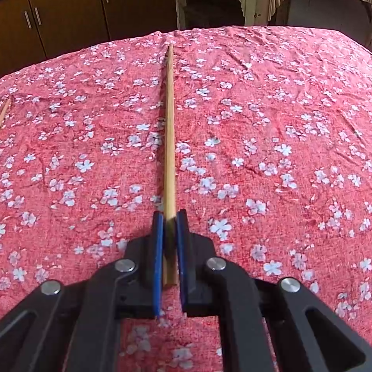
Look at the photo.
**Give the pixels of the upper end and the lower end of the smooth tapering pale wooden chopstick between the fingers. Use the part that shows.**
column 170, row 43 and column 169, row 286

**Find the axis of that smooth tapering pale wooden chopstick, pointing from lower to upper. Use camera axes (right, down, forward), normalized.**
[-0.04, -0.82, 0.57]

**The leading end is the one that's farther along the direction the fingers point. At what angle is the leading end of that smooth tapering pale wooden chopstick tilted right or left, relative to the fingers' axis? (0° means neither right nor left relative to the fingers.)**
0°

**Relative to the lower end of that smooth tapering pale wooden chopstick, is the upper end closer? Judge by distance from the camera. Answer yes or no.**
no

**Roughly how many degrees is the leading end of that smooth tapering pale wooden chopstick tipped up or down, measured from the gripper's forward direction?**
up by 34°

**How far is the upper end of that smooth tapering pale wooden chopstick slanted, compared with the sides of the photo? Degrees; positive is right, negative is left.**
0

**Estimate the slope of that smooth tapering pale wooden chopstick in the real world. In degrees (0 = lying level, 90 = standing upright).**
1°

